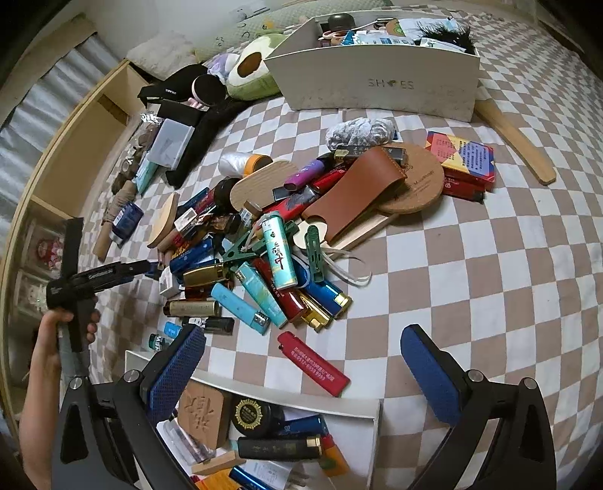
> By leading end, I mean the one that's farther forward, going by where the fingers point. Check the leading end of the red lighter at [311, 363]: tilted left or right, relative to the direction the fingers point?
Left
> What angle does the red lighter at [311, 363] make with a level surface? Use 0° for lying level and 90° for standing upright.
2 degrees
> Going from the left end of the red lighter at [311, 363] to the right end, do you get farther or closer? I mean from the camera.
Closer
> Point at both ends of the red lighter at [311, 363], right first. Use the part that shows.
[344, 390] and [279, 335]
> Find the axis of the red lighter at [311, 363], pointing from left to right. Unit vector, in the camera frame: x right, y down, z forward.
[0.71, 0.45, -0.54]
